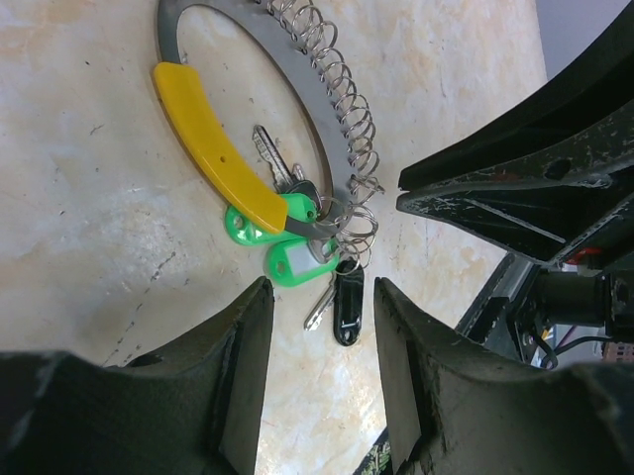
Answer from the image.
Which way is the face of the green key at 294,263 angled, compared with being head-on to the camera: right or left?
Right.
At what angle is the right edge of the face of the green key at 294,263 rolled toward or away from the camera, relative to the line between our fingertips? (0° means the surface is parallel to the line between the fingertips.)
45° away.
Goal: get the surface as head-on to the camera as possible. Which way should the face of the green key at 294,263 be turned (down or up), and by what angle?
Turn it 2° down.
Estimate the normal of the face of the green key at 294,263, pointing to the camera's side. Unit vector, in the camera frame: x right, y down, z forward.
x=0.68, y=-0.08, z=-0.72
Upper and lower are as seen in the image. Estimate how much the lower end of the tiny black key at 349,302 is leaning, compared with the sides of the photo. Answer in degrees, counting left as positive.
5
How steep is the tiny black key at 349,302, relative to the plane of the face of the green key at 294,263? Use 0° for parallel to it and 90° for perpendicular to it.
5°.
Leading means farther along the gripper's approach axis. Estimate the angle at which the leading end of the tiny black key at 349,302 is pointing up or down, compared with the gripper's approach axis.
36° up.
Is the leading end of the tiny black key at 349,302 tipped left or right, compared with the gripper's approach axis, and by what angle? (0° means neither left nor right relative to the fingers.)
6° right.
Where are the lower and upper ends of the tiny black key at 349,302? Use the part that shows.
345,345 and 352,259
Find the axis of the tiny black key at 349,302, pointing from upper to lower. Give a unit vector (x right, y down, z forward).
x=-0.09, y=0.99, z=-0.08
